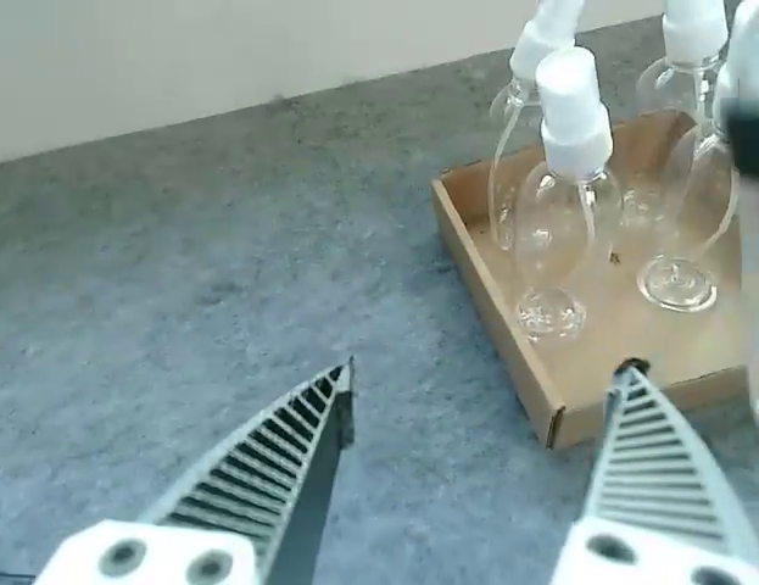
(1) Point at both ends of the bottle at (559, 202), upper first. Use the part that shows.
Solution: (584, 46) and (537, 342)
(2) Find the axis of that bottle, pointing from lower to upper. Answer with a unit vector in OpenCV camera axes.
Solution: (-0.19, -0.46, -0.87)
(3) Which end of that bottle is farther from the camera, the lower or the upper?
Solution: lower
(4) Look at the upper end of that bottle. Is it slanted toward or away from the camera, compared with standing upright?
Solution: toward
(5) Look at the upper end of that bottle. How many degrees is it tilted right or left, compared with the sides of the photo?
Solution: right by 9°
